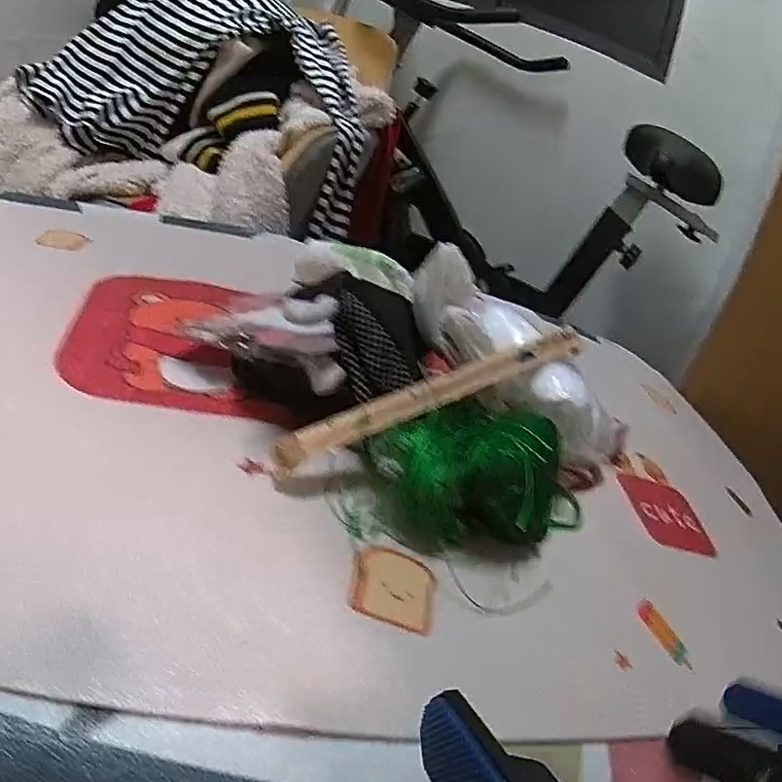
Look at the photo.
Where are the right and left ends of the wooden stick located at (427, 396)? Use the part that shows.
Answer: (580, 338) and (272, 457)
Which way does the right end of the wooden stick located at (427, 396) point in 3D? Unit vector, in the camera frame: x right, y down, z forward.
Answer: [0.80, -0.31, 0.51]
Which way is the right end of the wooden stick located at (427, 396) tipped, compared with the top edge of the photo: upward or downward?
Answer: Up.
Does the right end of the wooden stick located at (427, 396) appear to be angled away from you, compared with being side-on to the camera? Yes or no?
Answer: Yes.
